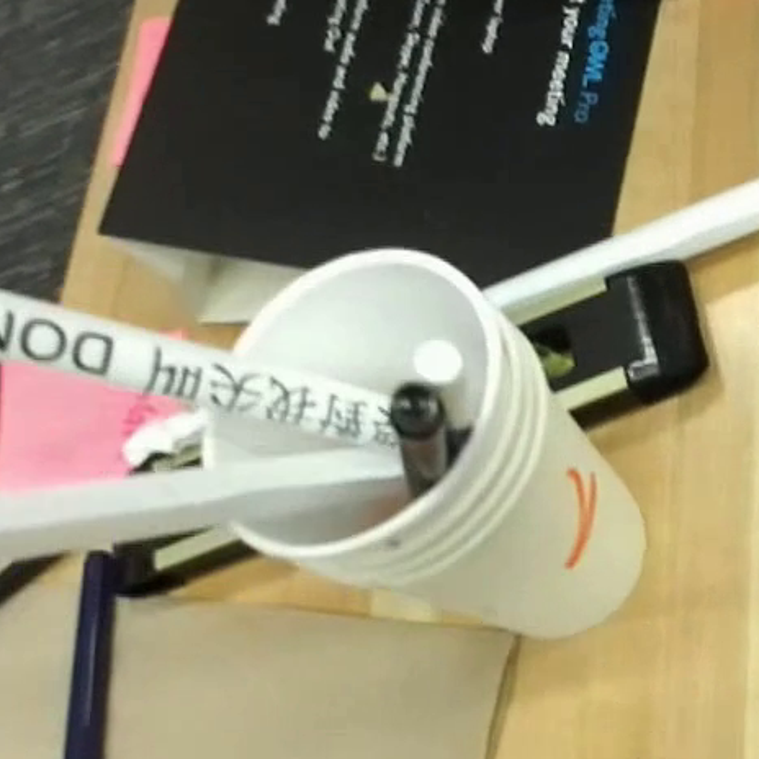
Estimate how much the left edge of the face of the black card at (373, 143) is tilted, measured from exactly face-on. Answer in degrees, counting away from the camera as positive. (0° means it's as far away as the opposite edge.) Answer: 16
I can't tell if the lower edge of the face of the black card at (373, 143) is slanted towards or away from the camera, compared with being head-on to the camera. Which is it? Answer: towards
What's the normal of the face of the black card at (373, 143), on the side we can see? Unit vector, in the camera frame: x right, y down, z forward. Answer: x=-0.23, y=-0.46, z=-0.86
